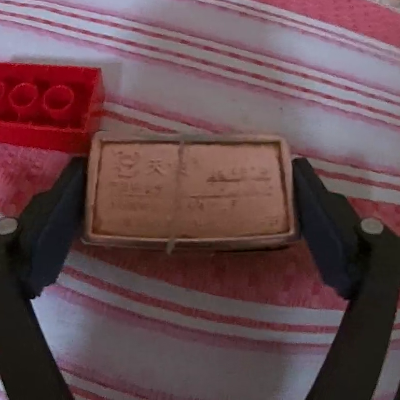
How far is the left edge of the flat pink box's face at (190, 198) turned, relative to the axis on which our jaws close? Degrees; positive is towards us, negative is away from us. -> 0
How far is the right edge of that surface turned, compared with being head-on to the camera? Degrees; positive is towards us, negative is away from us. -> -1
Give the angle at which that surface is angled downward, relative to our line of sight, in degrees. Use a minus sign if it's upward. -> -14
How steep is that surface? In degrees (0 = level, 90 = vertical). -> 6 degrees
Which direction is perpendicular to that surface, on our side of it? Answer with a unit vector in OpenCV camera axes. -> x=0.05, y=-0.23, z=-0.97
